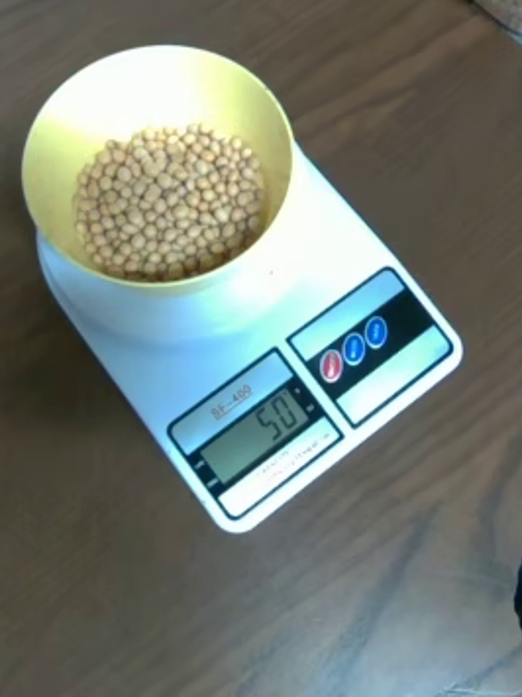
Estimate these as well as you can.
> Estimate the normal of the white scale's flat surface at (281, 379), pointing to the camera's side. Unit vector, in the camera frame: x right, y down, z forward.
(0.09, -0.20, -0.98)
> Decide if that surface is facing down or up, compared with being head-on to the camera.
Up
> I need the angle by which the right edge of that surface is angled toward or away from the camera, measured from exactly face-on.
Away from the camera by 7°
